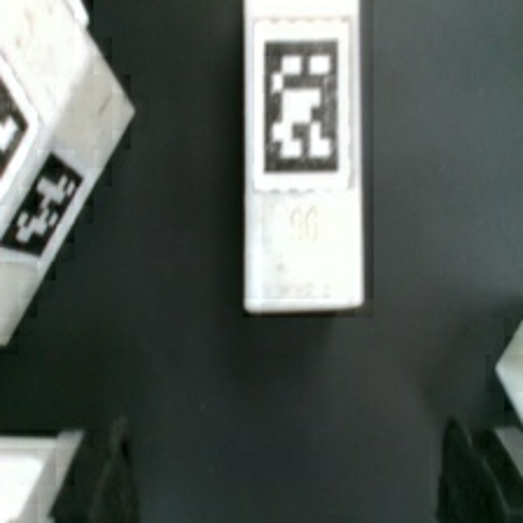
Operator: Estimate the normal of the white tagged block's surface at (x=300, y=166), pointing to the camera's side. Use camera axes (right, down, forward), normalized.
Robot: (0.00, -0.08, -1.00)
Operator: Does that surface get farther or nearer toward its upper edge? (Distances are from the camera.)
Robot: farther
